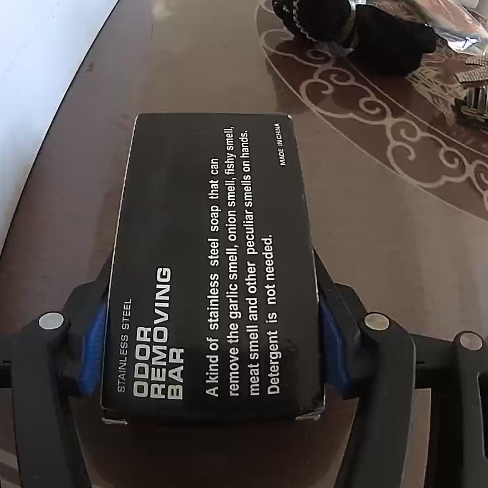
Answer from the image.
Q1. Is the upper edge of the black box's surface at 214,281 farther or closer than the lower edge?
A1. farther

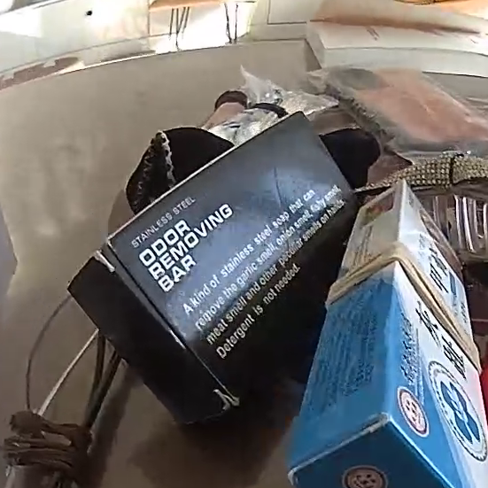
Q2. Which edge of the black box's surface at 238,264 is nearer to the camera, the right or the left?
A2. left

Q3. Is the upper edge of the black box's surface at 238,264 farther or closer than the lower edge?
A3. farther

